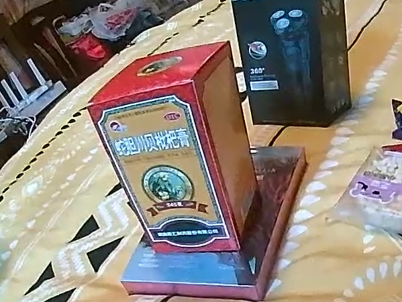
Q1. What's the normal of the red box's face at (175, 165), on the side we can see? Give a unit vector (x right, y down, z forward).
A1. [-0.28, 0.55, -0.79]

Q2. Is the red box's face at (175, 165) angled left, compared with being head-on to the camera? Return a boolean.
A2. true

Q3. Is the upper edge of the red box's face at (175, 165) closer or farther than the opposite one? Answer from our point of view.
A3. closer

